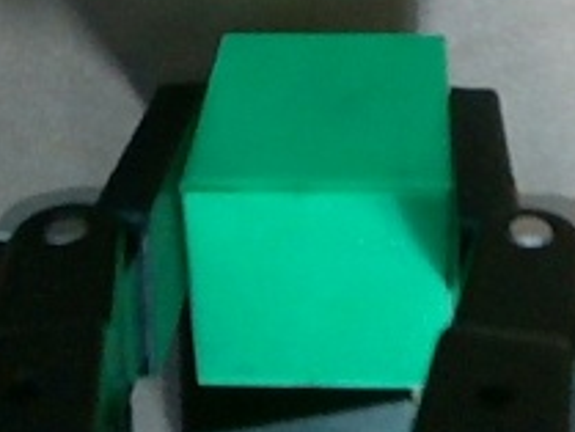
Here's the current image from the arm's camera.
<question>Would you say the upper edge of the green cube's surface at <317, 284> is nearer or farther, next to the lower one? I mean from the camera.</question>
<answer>Nearer.</answer>
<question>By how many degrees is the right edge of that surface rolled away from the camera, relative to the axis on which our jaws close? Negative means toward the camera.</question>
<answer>0</answer>
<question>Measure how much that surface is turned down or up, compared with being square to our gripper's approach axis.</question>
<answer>Down by 11 degrees.</answer>
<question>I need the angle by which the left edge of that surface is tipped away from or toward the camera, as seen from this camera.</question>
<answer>Away by 4 degrees.</answer>
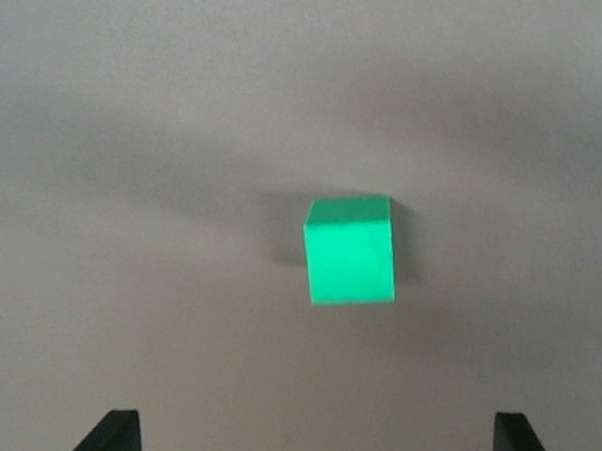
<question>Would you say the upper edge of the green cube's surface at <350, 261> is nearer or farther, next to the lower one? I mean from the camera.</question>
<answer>Nearer.</answer>
